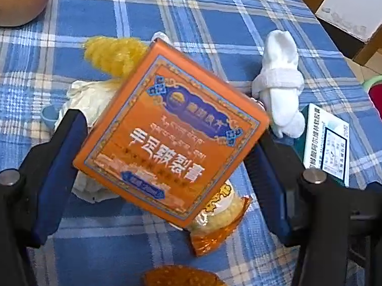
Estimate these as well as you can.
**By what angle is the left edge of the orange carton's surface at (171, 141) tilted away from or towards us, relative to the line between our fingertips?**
2° towards

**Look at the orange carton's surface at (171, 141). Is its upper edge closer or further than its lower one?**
closer

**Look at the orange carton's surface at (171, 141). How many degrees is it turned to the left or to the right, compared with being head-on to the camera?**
4° right

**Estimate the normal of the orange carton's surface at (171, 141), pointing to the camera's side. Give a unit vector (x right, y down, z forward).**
[0.13, 0.30, -0.95]

